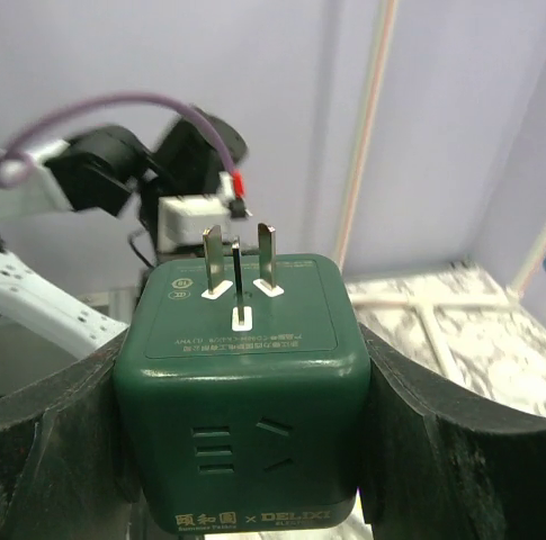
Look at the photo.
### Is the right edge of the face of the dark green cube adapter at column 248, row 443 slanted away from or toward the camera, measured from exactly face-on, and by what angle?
1° away from the camera

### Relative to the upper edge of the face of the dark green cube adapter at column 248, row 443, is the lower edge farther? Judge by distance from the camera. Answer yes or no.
yes

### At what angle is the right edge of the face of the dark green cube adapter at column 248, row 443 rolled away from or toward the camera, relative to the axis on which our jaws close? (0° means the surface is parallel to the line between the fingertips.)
2° away from the camera

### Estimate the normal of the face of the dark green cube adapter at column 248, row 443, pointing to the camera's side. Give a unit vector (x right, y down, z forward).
[0.05, 0.47, -0.88]

